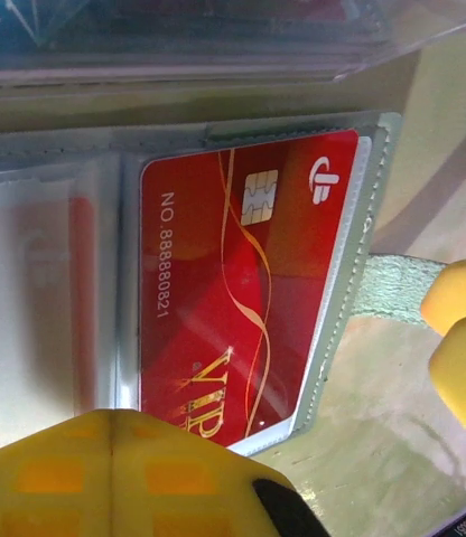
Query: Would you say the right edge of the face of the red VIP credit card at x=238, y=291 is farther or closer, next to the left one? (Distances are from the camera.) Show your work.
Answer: Normal (right, down, forward): x=0.66, y=0.40, z=-0.64
Result: Farther.
